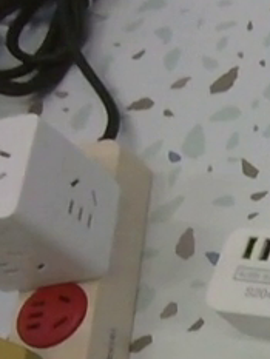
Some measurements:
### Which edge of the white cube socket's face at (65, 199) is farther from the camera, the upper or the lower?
the upper edge

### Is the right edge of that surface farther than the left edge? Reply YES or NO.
YES

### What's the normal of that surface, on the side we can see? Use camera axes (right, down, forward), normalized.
[0.83, -0.21, -0.52]

